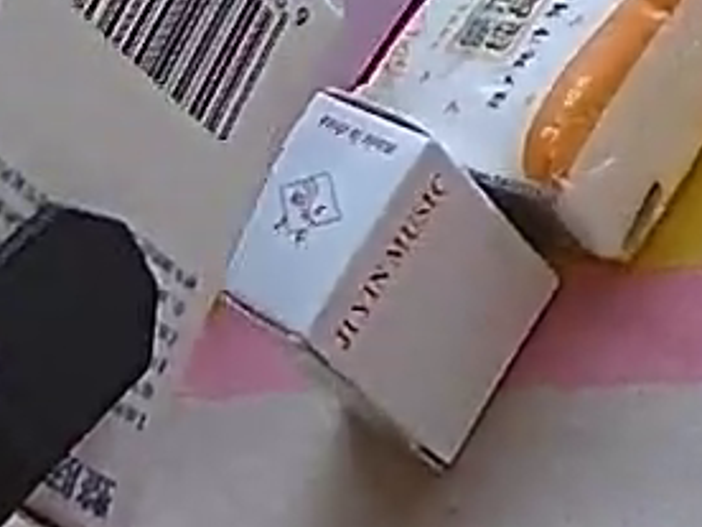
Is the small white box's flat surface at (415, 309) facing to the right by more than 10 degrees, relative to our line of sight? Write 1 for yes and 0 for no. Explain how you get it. Normal (right, down, forward): (0.50, 0.21, -0.84)
Result: 1
